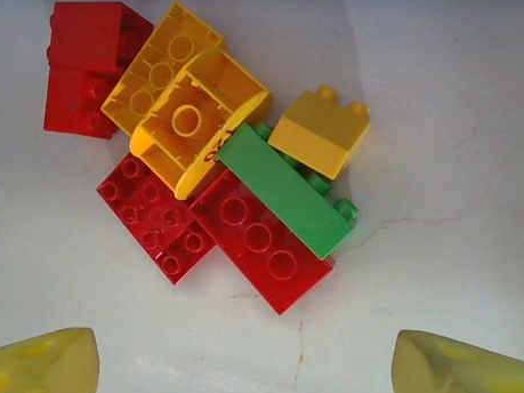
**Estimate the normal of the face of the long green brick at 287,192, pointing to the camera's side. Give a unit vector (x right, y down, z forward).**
(-0.23, 0.02, -0.97)

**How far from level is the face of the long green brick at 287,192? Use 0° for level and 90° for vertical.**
1°

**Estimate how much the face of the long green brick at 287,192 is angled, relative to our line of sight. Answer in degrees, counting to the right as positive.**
-10

